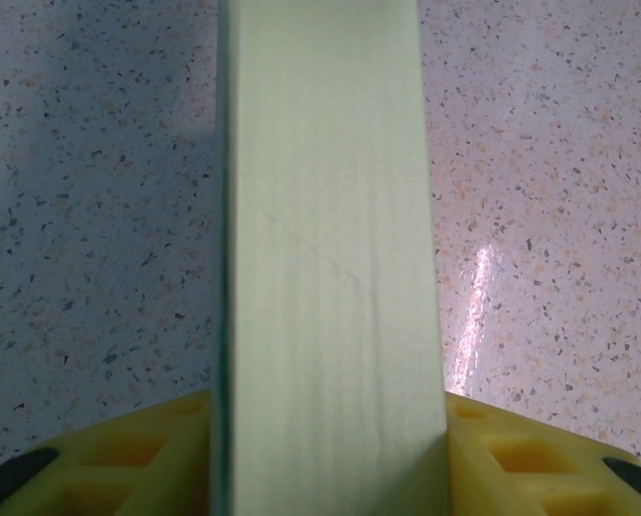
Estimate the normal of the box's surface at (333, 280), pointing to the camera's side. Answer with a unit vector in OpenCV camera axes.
[0.24, -0.19, -0.95]

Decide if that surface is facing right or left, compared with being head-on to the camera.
Right.

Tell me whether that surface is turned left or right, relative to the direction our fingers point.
Right.

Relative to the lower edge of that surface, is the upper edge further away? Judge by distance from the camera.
Yes.

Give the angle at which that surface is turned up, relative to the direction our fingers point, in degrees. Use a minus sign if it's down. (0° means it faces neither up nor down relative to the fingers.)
38

